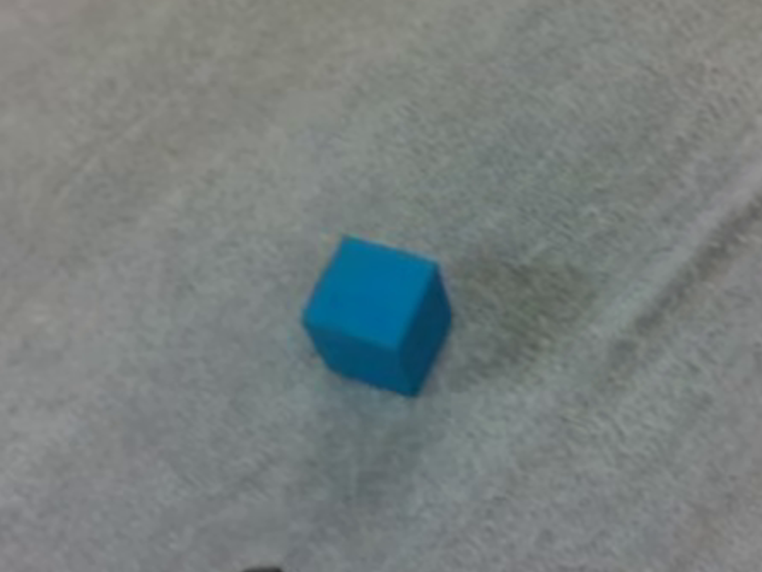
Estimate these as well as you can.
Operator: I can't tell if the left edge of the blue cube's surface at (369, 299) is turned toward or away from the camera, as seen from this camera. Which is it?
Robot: away
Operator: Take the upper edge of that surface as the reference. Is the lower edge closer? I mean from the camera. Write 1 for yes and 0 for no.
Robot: 1
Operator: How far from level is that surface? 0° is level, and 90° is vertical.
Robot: 2 deg
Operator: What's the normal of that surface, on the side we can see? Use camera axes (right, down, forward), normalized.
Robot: (-0.20, -0.46, -0.86)
